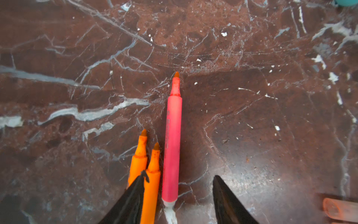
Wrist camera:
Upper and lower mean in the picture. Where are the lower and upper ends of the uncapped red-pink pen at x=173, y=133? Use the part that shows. x=169, y=204 and x=176, y=71
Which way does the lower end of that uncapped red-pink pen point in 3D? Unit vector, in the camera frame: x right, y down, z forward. [-0.05, 0.99, -0.11]
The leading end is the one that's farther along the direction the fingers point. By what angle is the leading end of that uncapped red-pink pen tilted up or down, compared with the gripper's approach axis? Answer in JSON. {"direction": "up", "degrees": 57}
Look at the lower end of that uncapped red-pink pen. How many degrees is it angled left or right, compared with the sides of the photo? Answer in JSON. {"direction": "left", "degrees": 3}
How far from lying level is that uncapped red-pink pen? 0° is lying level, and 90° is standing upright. 0°
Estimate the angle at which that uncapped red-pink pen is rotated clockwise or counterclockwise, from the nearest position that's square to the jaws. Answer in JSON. {"direction": "clockwise", "degrees": 4}
